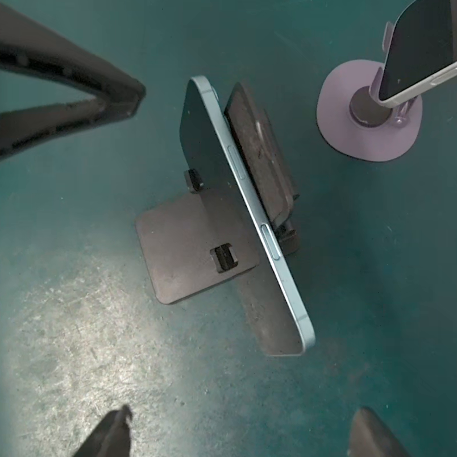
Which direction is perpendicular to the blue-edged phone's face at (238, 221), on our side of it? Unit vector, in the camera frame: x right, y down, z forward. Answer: [-0.90, 0.32, -0.29]
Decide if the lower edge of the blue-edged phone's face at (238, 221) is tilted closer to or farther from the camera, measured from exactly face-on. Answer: farther from the camera
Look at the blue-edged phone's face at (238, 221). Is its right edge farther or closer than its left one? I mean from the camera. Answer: closer
